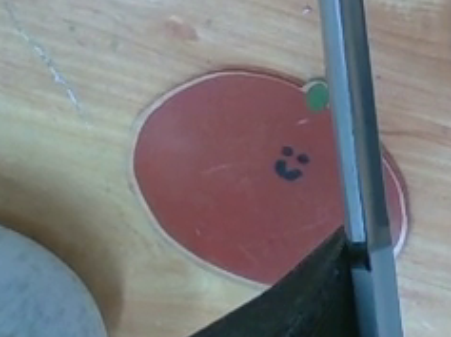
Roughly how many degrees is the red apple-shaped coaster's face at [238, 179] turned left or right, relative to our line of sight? 19 degrees left
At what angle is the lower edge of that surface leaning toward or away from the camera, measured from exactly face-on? 37 degrees away
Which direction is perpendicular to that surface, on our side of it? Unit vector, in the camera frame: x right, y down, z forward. [-0.28, 0.57, -0.77]
